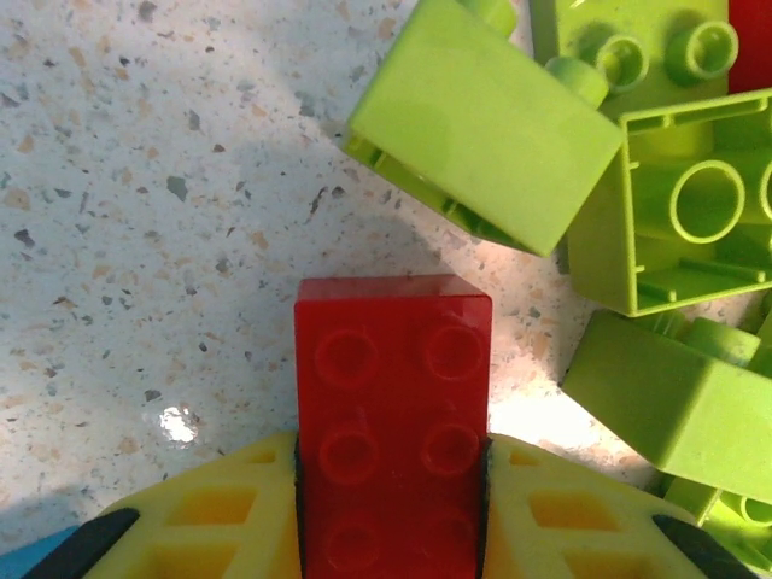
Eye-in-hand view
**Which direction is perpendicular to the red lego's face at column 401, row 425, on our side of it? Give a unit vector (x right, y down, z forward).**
(0.07, 0.19, -0.98)

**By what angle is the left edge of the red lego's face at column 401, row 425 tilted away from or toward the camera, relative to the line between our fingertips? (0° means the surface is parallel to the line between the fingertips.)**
Toward the camera by 5 degrees

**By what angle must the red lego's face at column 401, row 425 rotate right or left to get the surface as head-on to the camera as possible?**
Turn it left by 6 degrees

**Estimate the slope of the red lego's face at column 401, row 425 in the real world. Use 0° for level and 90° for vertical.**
4 degrees

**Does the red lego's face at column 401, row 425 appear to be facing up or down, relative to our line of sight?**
Down

